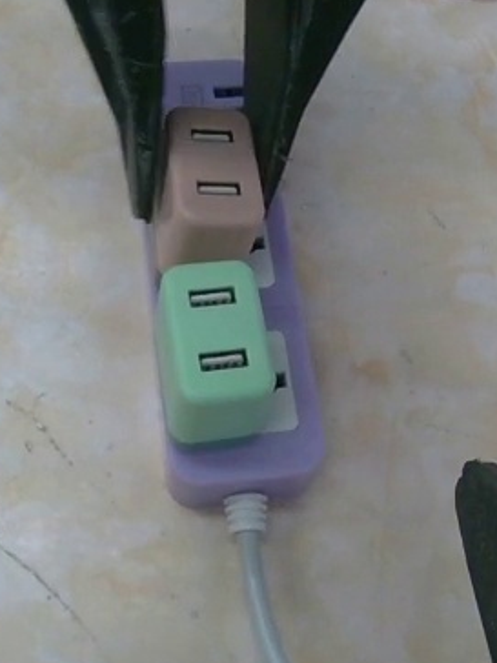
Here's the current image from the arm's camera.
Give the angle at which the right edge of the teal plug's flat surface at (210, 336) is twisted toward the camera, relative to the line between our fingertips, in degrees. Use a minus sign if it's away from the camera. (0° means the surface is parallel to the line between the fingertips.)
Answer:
-6
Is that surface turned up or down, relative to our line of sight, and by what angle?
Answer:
Up by 21°.
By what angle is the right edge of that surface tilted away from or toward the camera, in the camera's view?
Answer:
Away from the camera by 4°.
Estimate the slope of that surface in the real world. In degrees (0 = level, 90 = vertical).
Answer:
2°.
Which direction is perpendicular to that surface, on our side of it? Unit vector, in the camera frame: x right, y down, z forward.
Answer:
[0.12, -0.36, -0.93]
